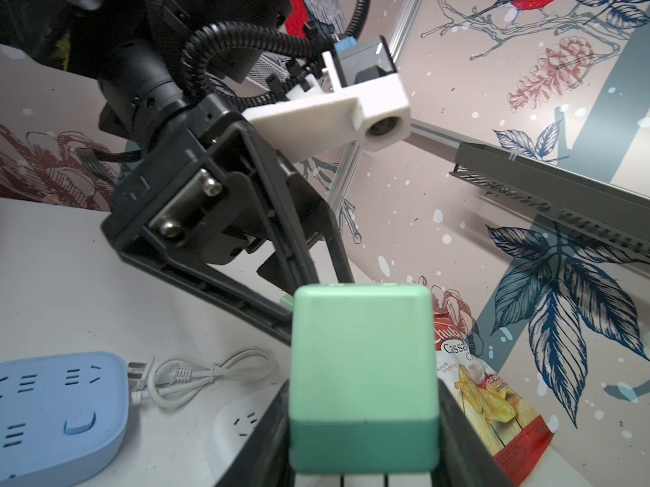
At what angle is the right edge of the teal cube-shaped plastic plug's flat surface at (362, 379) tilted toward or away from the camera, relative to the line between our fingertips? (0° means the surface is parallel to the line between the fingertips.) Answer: 1° away
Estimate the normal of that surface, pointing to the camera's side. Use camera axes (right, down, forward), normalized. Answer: (-0.10, -0.16, -0.98)
